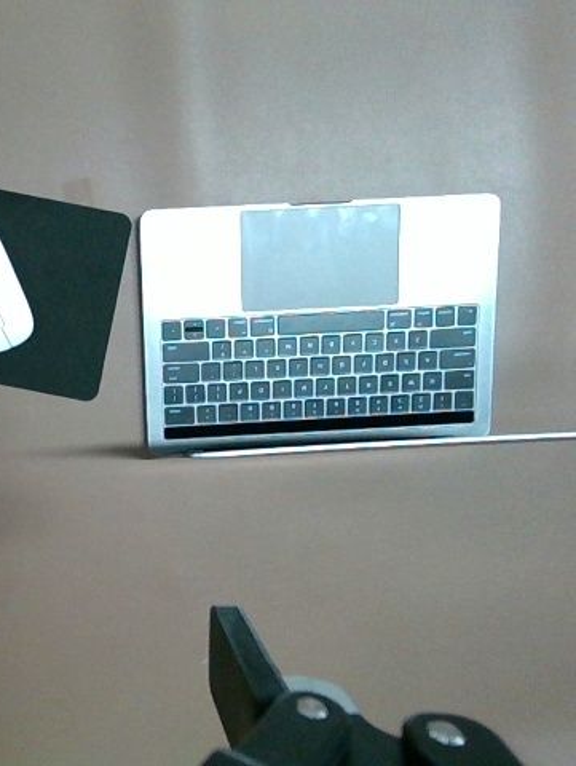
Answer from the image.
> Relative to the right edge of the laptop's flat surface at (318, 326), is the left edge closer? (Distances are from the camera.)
yes
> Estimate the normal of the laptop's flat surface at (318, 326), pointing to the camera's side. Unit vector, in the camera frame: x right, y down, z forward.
(0.33, 0.13, -0.94)
